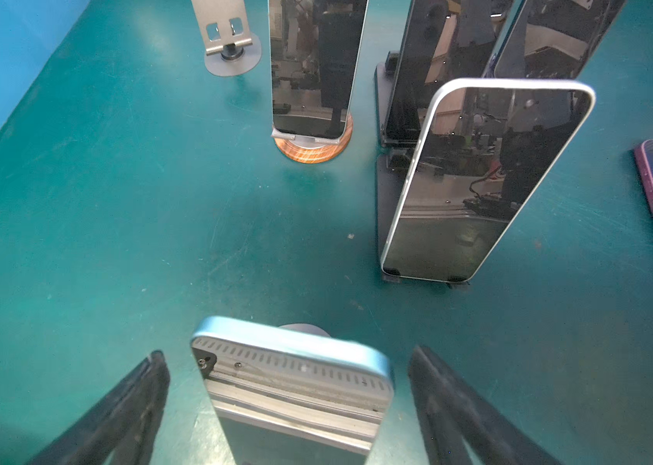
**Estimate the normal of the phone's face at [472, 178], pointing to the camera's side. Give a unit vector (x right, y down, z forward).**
(-0.02, 0.71, -0.71)

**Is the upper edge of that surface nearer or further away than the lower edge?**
nearer

